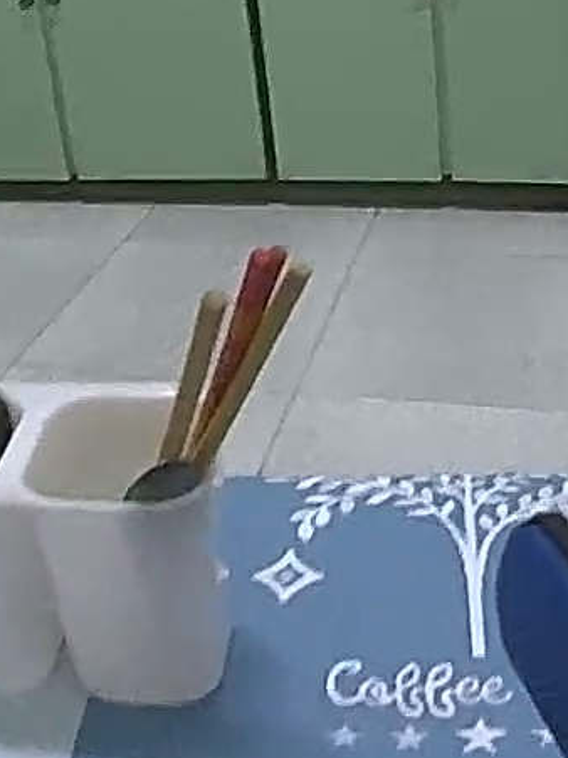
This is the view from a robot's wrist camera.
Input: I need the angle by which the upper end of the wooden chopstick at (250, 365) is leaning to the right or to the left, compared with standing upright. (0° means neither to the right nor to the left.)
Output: Right by 26 degrees
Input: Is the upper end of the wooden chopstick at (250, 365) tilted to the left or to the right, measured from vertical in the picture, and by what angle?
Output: Right by 28 degrees
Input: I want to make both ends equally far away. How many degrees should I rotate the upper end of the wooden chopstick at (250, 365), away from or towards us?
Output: Turn it away from us by 39 degrees
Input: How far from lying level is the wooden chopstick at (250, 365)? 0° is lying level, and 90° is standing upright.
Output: 62 degrees
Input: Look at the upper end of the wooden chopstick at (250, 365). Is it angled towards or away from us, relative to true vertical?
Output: Towards
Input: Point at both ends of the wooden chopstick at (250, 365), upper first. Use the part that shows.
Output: (303, 264) and (195, 466)
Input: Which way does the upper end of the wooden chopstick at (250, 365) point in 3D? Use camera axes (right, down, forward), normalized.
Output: (0.38, -0.68, -0.62)
